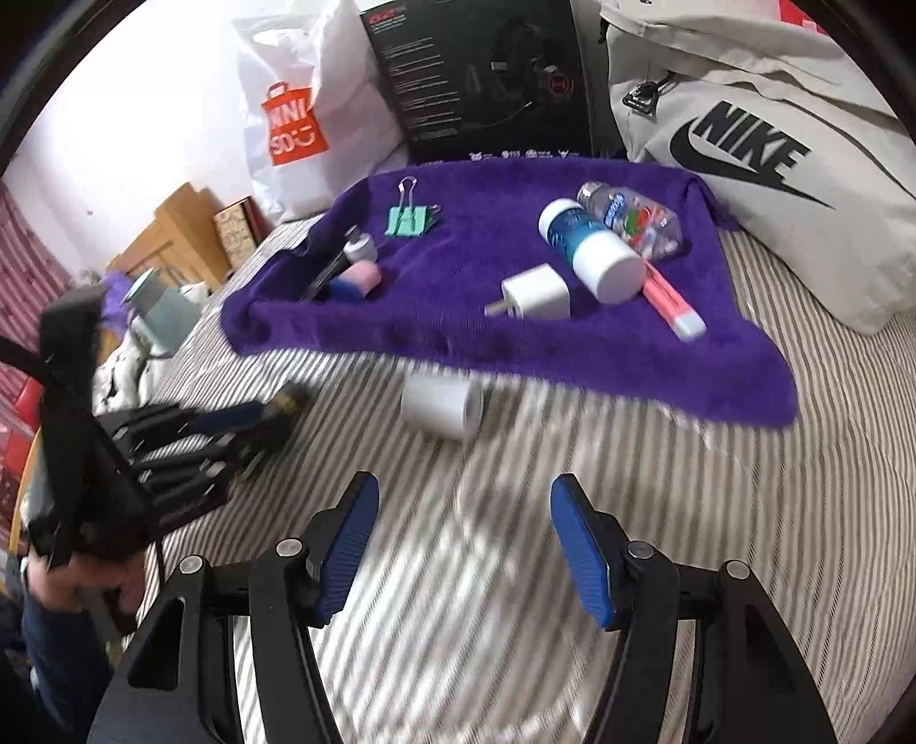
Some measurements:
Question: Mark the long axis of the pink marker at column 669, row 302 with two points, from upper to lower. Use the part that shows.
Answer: column 639, row 266 and column 697, row 340

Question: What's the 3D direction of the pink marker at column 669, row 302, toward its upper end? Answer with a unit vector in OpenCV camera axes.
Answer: [-0.20, -0.76, 0.62]

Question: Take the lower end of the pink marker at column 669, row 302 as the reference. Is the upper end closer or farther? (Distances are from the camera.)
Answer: Farther

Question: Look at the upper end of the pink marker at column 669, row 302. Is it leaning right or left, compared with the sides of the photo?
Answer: Left

